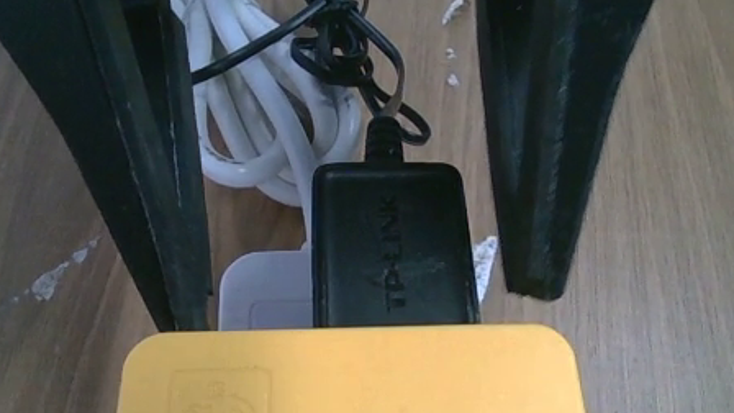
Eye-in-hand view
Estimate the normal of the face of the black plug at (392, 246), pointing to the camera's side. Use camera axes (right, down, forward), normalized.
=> x=0.03, y=-0.58, z=-0.81
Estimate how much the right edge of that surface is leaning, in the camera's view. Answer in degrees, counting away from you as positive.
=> 4
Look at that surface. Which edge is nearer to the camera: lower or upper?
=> The lower edge
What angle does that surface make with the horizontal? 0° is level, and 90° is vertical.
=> 1°
